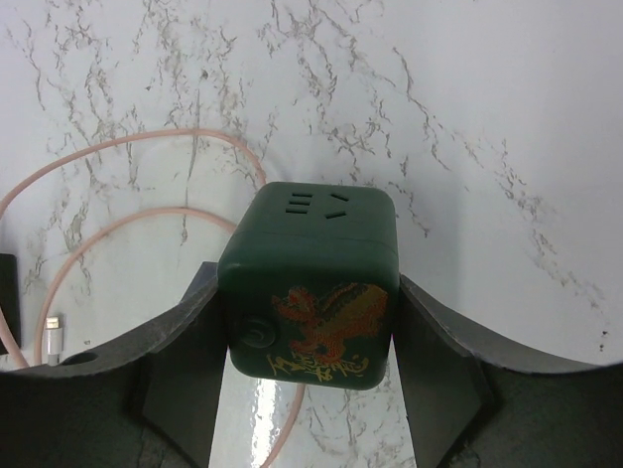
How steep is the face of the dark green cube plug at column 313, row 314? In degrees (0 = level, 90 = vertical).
33 deg
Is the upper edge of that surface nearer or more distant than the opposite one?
nearer
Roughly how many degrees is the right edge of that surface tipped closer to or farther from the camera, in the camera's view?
closer by 11 deg
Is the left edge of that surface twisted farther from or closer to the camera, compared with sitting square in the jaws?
farther
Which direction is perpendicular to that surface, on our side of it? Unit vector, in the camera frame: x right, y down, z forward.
[-0.15, 0.44, -0.89]
